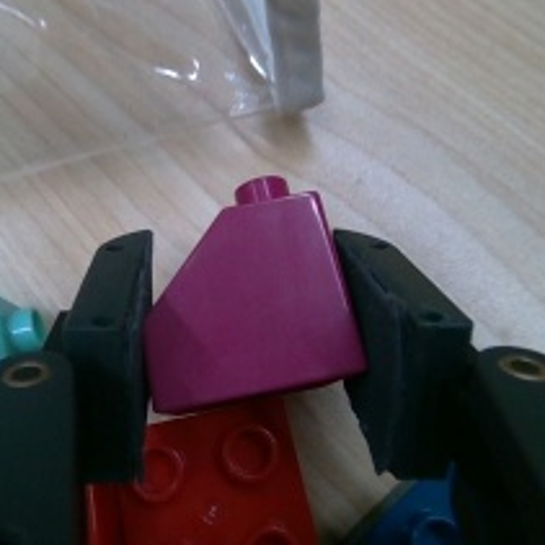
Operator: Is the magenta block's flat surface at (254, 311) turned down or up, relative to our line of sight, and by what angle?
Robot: 15 degrees up.
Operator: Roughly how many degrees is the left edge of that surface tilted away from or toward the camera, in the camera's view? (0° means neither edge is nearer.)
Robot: 0 degrees.
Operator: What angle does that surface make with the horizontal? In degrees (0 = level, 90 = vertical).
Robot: 4 degrees.
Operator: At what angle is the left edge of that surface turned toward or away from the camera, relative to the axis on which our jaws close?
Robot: 6 degrees away.
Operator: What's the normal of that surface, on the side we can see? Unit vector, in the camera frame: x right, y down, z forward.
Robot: [0.03, -0.32, -0.95]
